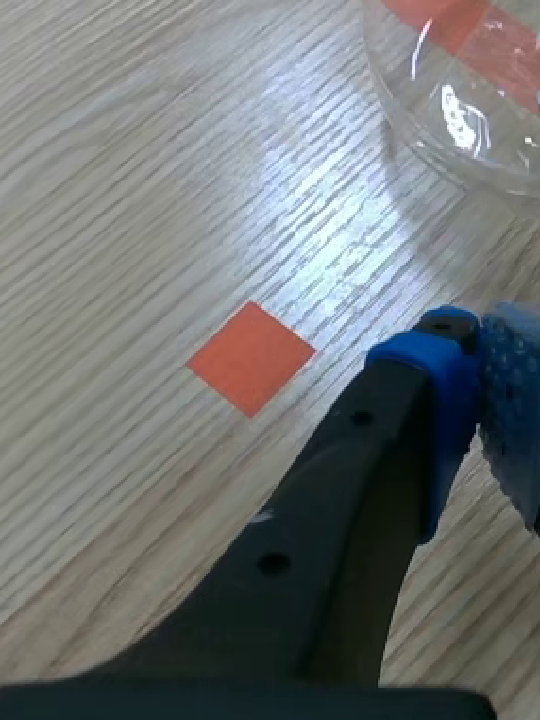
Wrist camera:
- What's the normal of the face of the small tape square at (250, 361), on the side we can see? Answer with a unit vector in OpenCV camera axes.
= x=-0.21, y=-0.34, z=-0.92
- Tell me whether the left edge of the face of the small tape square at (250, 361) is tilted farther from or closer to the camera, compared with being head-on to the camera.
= Farther.
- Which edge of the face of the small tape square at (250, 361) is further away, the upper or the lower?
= Upper.
